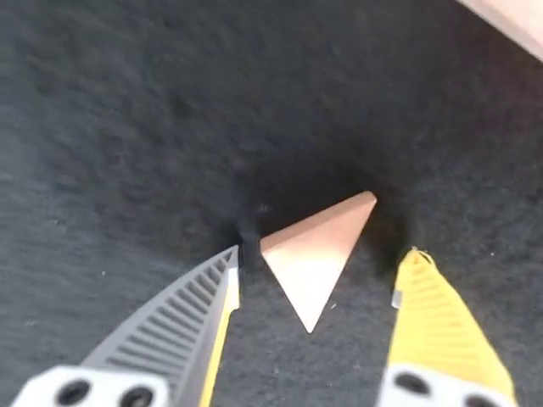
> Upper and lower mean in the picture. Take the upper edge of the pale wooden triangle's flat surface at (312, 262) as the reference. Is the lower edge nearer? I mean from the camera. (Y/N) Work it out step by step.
Normal (right, down, forward): [0.13, 0.45, -0.88]
Result: N
